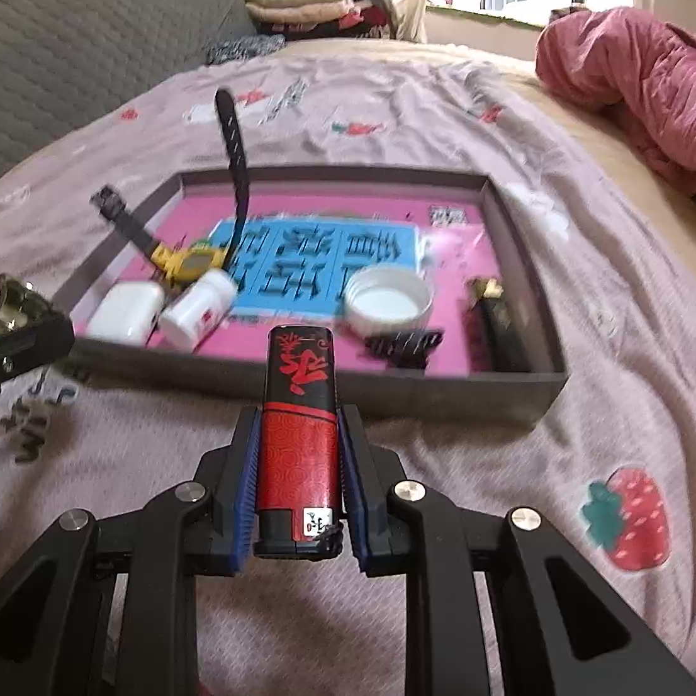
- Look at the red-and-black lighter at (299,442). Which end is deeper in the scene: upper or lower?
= Upper.
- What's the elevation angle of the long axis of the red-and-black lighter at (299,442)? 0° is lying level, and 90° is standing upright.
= 2°.
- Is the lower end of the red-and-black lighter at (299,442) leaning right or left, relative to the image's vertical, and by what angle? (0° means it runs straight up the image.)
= 0°.
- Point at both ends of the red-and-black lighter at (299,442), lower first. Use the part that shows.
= (299,559) and (300,325)
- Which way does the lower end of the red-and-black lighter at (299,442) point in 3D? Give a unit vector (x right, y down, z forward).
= x=0.08, y=0.80, z=-0.59
